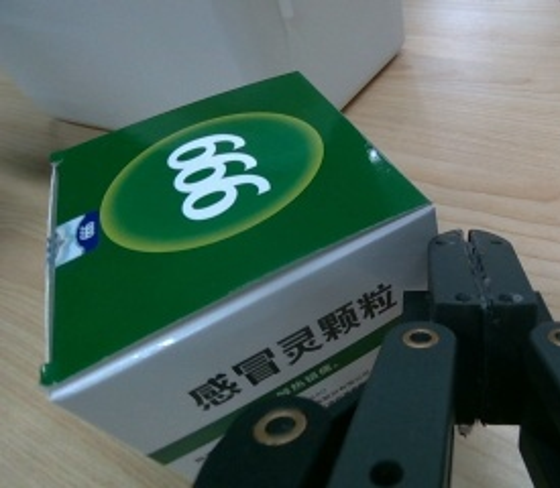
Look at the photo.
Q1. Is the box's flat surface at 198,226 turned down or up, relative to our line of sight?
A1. Up

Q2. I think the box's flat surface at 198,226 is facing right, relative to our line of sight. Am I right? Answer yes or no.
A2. No

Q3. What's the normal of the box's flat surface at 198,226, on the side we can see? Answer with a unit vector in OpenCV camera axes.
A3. x=-0.30, y=-0.69, z=-0.66

